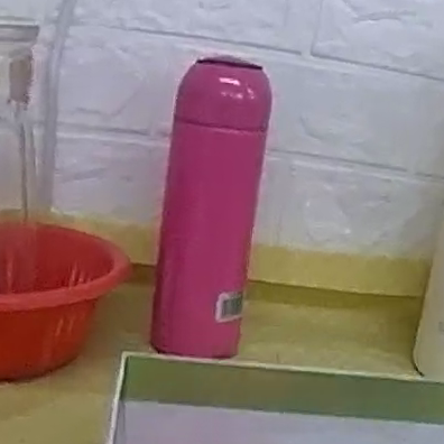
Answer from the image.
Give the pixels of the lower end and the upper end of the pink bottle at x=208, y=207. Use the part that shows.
x=189, y=357 and x=232, y=57

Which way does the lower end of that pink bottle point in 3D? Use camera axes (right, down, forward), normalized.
(-0.13, 0.97, 0.18)

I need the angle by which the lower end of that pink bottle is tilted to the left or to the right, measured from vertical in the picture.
8 degrees to the left.

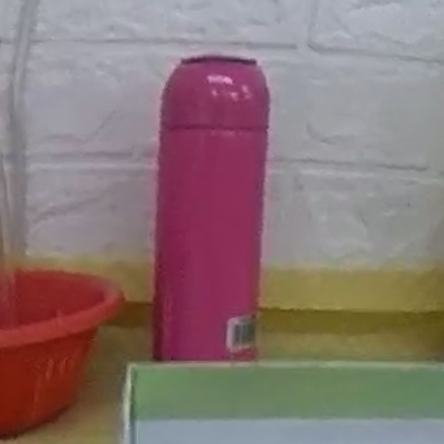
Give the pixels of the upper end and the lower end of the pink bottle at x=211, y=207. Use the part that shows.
x=221, y=56 and x=205, y=360

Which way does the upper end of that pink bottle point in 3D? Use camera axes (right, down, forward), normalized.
(0.03, -0.99, -0.10)

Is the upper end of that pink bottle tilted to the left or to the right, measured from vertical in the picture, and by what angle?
3 degrees to the right.

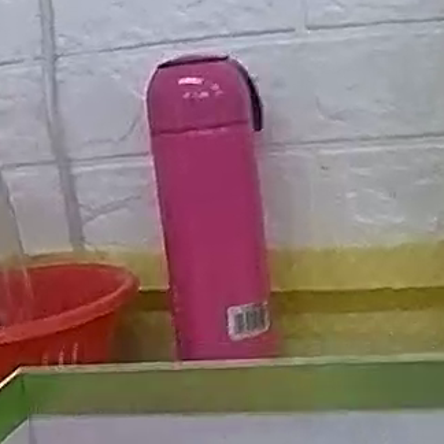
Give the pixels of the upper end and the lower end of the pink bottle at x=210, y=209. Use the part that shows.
x=194, y=56 and x=227, y=362

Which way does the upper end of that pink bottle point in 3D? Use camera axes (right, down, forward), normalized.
(-0.11, -0.99, -0.12)

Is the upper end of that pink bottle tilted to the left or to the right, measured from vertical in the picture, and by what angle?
6 degrees to the left.

